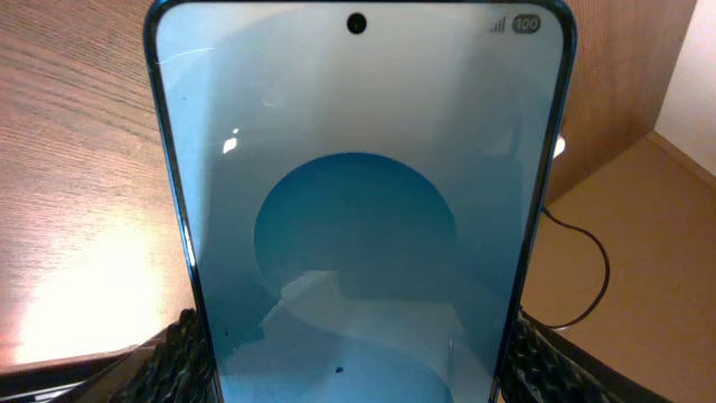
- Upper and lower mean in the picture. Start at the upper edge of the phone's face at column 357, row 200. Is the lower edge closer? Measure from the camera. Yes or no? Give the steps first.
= Normal (right, down, forward): (-0.03, 0.37, -0.93)
Result: No
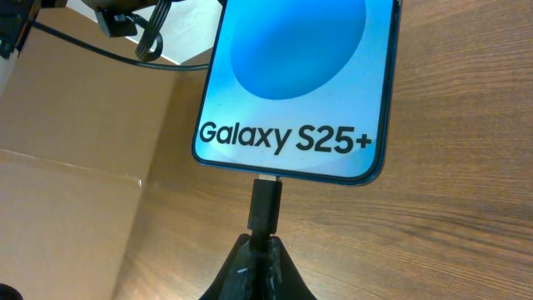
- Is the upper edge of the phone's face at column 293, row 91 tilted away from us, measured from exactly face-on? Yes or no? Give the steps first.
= Normal (right, down, forward): (-0.43, -0.23, -0.87)
Result: Yes
